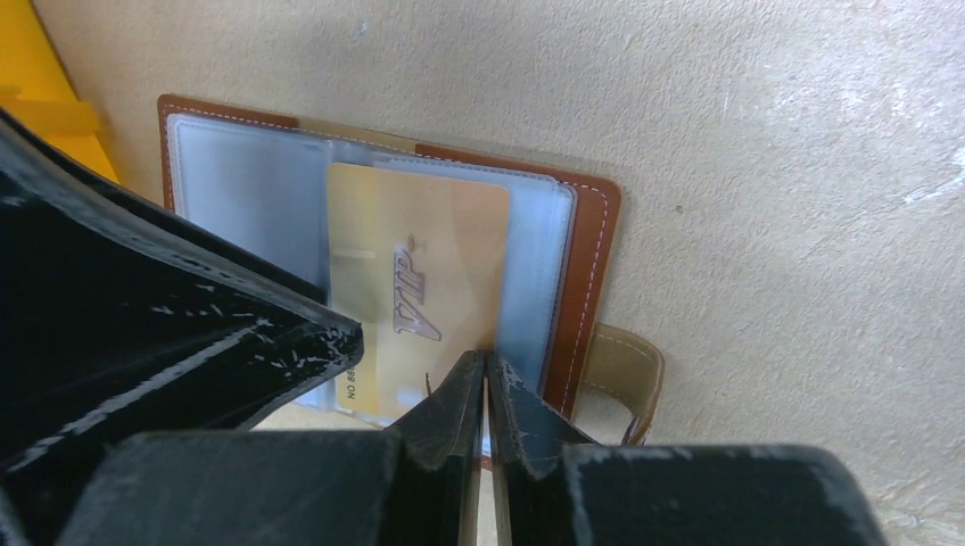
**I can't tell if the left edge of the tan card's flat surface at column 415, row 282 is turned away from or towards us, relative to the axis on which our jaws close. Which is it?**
Away from us

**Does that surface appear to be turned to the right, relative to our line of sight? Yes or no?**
No

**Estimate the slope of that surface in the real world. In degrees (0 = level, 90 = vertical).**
2 degrees

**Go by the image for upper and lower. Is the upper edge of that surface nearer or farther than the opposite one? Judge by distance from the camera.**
Nearer

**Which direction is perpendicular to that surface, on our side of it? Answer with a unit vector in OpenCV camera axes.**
(-0.32, 0.30, -0.90)

